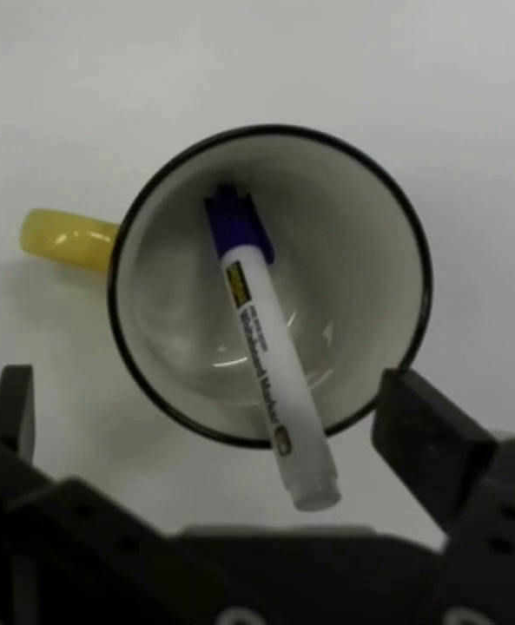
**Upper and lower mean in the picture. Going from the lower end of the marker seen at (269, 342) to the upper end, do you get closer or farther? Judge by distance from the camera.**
farther

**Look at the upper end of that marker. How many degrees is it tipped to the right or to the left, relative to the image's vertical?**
16° left

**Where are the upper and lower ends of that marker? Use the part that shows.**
(224, 184) and (317, 510)

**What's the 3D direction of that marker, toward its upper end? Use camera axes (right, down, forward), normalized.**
(-0.21, -0.76, 0.62)

